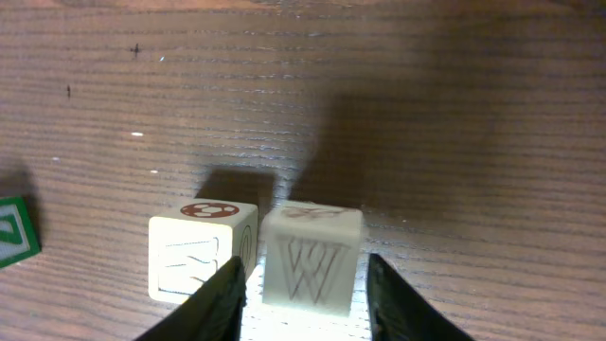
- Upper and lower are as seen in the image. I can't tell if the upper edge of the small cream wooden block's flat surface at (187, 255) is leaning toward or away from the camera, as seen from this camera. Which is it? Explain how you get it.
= Normal (right, down, forward): [-0.14, 0.10, -0.99]
Result: toward
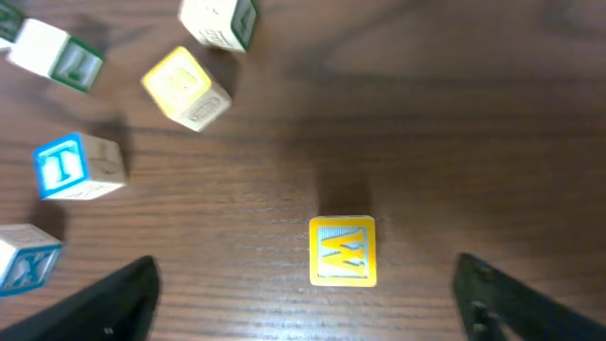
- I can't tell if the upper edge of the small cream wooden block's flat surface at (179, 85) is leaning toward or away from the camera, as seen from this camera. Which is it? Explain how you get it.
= Normal (right, down, forward): [-0.18, -0.14, -0.97]
Result: away
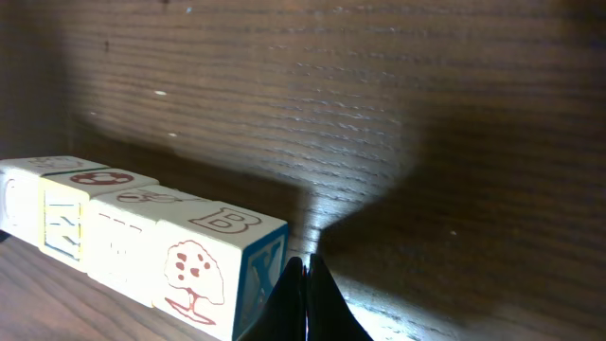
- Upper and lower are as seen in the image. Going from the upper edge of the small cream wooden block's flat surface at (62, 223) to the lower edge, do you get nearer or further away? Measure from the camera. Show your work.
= Normal (right, down, forward): [-0.38, 0.10, -0.92]
Result: further away
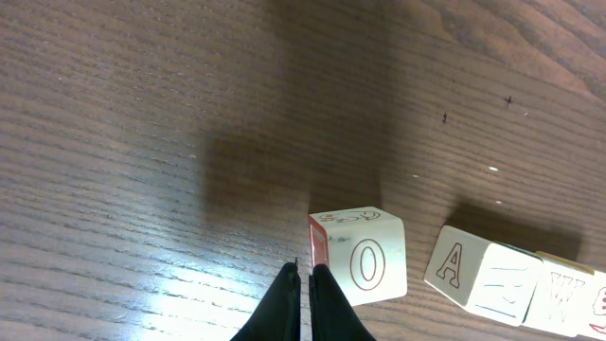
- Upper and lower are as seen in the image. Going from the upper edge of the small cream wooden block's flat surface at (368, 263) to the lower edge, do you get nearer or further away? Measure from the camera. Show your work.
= Normal (right, down, forward): [0.20, 0.08, -0.98]
Result: further away
